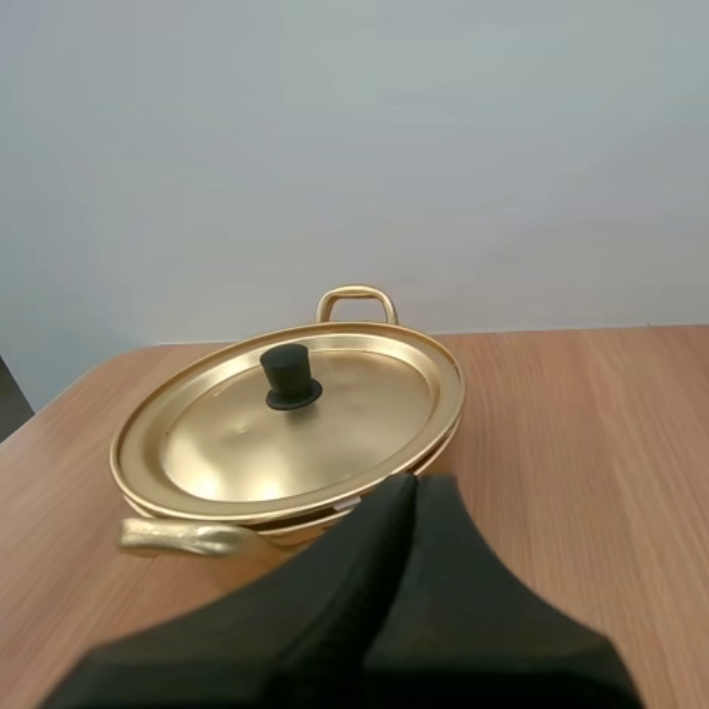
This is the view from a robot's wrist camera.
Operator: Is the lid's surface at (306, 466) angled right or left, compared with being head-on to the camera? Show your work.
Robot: Normal (right, down, forward): x=-0.17, y=-0.87, z=-0.46
Result: Left
